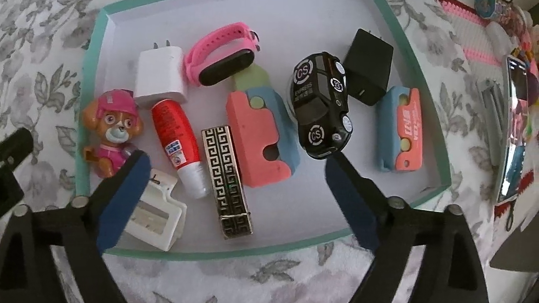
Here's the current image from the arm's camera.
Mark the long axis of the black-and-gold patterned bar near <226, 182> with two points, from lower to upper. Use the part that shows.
<238, 237> and <216, 126>

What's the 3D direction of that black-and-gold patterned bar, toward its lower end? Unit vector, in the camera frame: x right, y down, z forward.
(0.22, 0.97, -0.10)

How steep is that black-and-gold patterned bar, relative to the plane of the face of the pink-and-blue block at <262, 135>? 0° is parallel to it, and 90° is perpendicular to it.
1°

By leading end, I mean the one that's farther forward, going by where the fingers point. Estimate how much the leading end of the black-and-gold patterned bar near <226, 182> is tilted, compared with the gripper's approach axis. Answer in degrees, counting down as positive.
-52

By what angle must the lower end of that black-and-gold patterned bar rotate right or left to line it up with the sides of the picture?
turn it left by 11°

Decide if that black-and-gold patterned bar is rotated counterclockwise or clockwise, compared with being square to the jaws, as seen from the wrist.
counterclockwise

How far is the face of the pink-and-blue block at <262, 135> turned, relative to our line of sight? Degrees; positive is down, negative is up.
-13

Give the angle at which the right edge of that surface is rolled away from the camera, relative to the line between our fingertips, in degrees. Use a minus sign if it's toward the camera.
-1

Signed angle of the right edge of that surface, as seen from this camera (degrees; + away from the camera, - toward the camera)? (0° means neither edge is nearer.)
6

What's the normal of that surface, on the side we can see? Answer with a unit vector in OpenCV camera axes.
(0.12, -0.15, -0.98)

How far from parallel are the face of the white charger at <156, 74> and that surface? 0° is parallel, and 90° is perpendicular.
3°

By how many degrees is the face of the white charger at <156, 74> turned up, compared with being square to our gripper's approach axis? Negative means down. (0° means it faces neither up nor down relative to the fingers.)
39

